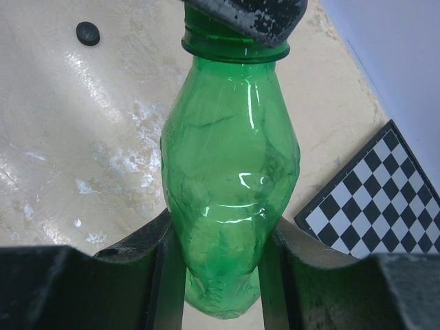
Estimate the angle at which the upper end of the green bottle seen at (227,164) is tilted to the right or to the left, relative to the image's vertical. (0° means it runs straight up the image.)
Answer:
3 deg right.
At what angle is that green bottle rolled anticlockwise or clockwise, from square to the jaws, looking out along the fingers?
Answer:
3 deg clockwise.
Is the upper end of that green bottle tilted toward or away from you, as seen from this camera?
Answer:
Toward.
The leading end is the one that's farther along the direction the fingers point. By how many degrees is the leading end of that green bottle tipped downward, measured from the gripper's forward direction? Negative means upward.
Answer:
-61
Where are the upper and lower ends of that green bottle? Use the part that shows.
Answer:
(236,6) and (218,318)
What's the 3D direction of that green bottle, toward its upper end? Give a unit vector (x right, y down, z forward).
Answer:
x=0.05, y=-0.94, z=-0.34
